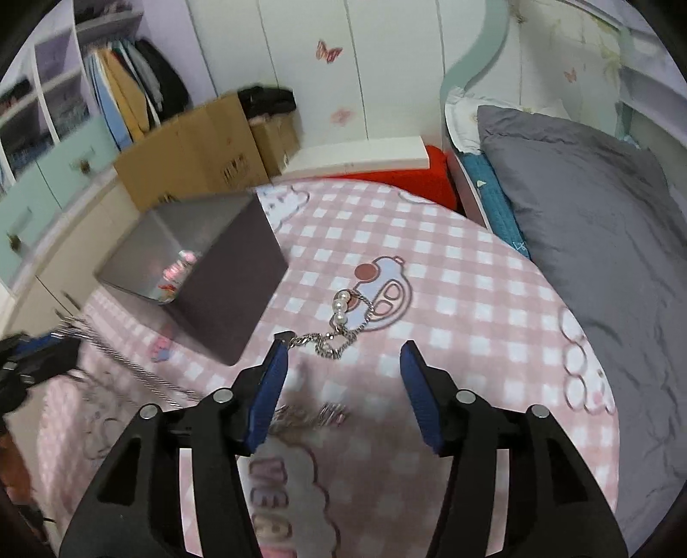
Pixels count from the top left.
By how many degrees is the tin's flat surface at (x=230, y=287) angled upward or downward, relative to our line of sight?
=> 10 degrees down
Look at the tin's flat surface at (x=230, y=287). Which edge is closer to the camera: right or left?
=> left
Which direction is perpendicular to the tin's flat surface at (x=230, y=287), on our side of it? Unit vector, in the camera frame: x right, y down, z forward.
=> (0.93, 0.11, -0.35)
